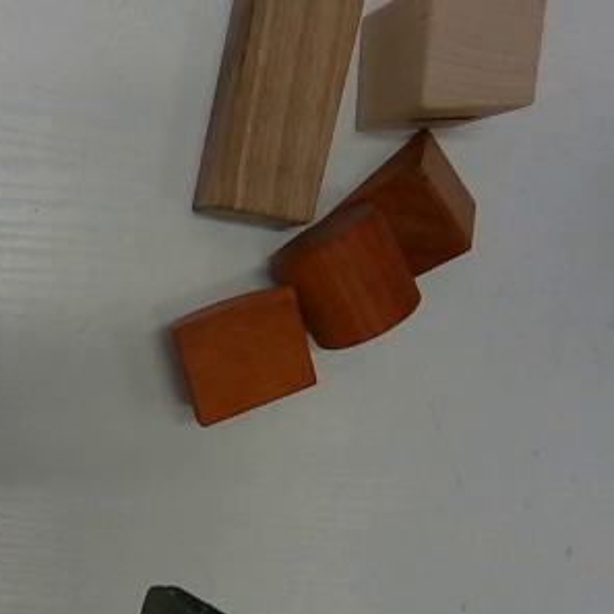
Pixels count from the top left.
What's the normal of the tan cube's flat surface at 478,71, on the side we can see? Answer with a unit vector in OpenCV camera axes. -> [0.48, 0.04, -0.88]
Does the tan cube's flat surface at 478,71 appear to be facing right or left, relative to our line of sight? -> Right
